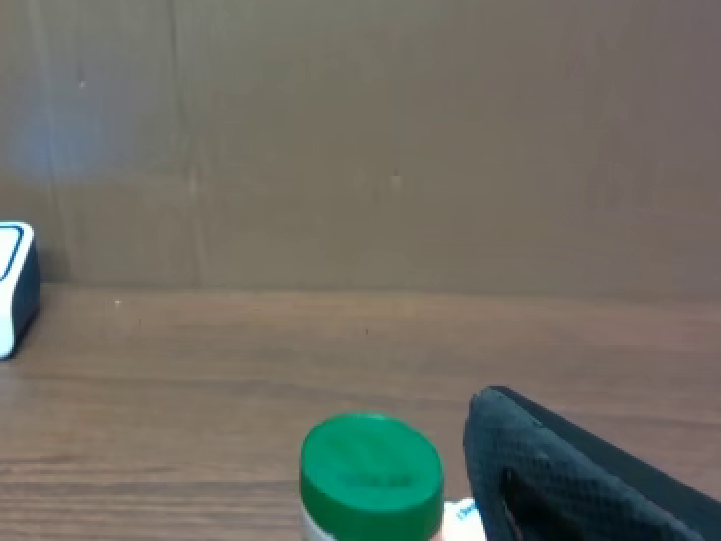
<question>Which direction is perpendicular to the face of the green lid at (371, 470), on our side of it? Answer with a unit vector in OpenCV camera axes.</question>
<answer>x=0.00, y=-0.87, z=-0.49</answer>
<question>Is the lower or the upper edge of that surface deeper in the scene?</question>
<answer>Upper</answer>
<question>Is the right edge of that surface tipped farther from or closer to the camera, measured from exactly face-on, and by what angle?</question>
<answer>3 degrees farther</answer>
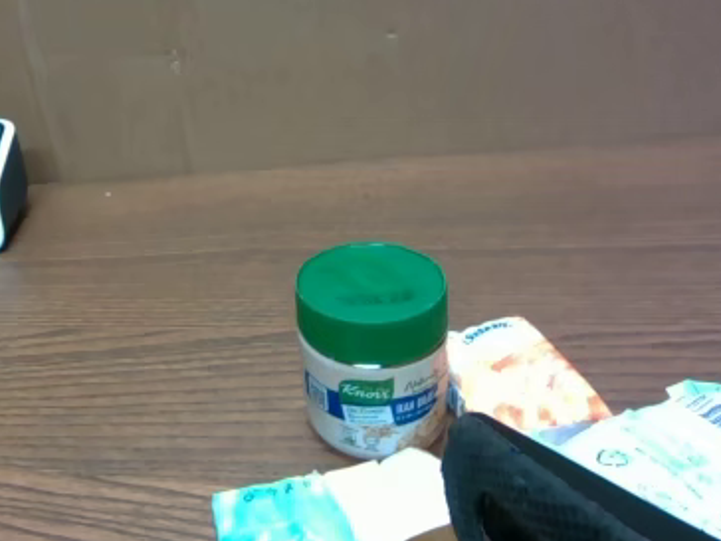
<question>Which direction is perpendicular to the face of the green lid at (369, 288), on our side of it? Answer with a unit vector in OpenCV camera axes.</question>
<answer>x=-0.03, y=-0.82, z=-0.58</answer>
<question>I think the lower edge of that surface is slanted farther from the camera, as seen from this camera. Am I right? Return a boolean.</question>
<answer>False</answer>
